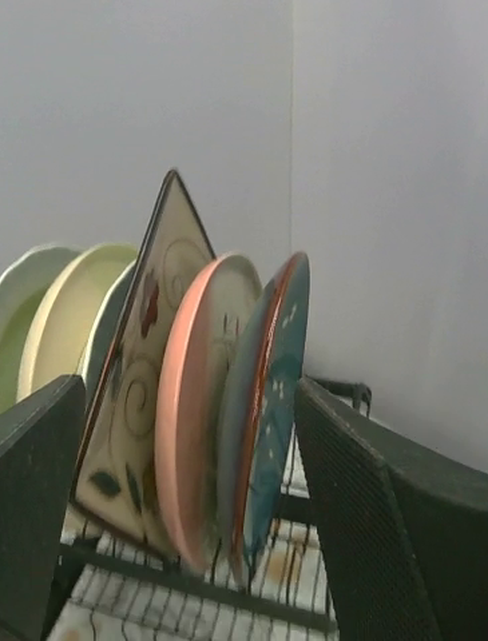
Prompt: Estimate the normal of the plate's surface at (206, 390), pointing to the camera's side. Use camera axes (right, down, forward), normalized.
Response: [0.96, 0.02, -0.28]

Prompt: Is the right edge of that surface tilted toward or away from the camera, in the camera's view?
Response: Away

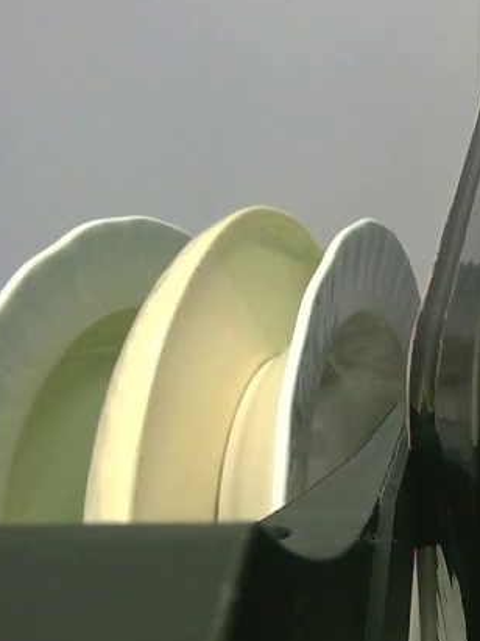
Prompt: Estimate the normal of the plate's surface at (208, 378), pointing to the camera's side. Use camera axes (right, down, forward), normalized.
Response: [0.91, -0.04, -0.41]

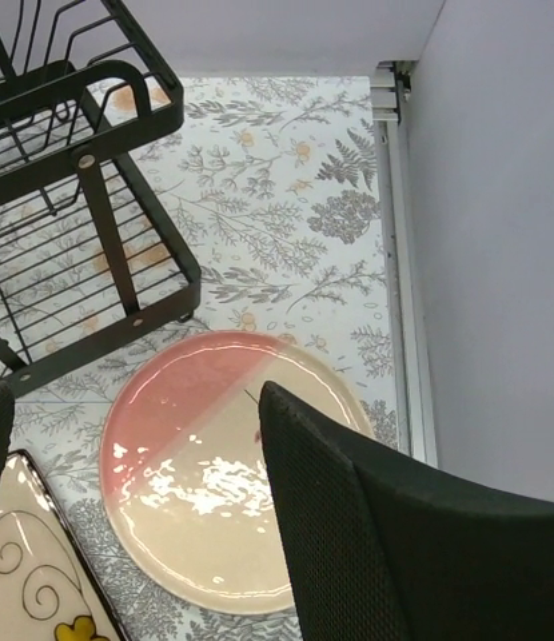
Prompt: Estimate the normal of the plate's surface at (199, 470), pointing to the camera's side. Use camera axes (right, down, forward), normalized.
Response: [0.13, -0.40, -0.91]

